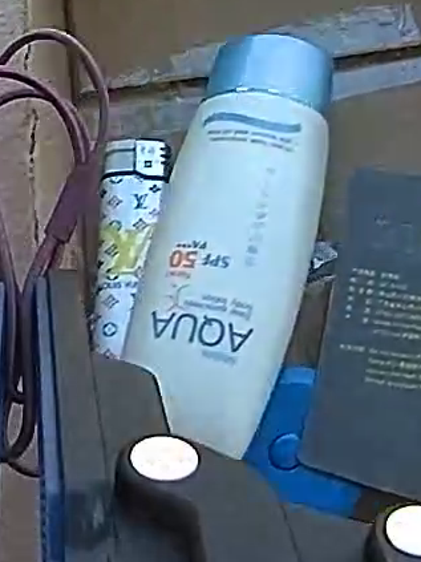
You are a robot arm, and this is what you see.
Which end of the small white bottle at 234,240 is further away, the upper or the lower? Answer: the upper end
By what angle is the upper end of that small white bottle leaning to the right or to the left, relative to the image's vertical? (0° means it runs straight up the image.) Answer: 13° to the right
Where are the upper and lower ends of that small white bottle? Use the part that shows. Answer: 276,33 and 182,445
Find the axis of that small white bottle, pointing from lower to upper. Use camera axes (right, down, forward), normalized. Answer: x=0.21, y=-0.87, z=0.45
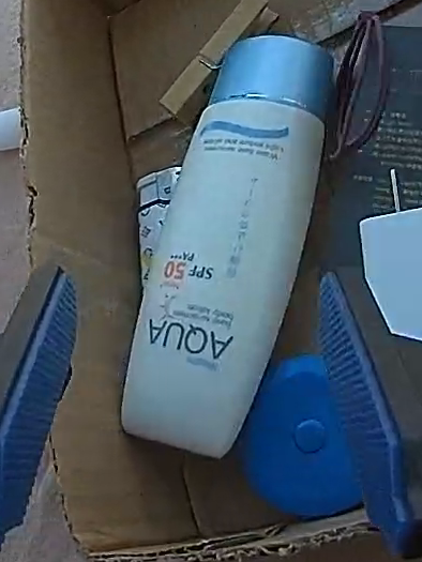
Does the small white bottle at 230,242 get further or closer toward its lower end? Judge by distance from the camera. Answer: closer
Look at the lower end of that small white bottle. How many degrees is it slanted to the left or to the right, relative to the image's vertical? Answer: 16° to the left
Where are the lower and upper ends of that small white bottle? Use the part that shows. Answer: 170,446 and 286,36
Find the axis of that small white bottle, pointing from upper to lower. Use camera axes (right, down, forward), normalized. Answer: x=-0.27, y=0.94, z=-0.23
